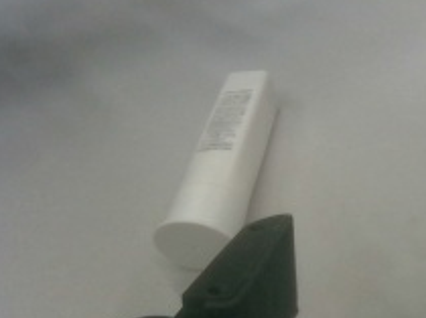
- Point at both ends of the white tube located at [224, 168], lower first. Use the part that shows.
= [189, 267] and [259, 69]
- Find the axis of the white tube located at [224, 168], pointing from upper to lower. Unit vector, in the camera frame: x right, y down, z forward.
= (-0.26, 0.69, -0.67)
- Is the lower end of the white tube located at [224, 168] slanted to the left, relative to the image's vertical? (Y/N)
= Y
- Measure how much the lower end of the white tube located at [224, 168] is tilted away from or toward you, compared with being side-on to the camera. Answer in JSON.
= {"direction": "toward", "degrees": 44}
